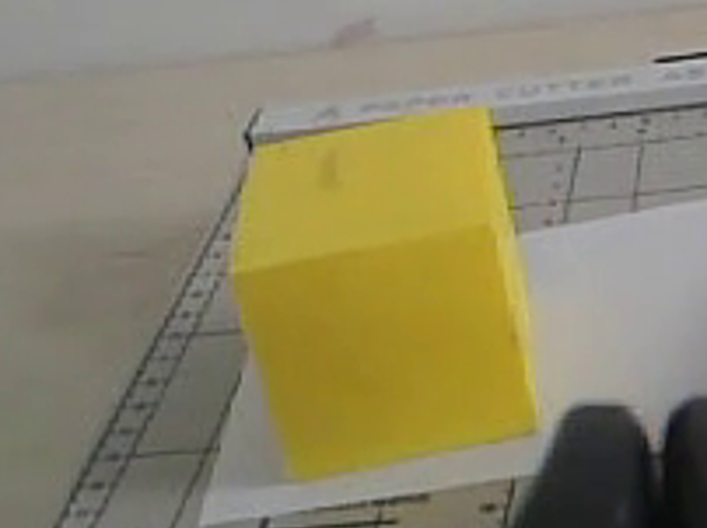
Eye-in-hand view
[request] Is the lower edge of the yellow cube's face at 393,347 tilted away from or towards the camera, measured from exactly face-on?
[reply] Away from the camera
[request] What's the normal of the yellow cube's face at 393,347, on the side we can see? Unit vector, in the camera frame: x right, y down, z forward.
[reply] [-0.03, 0.52, -0.85]
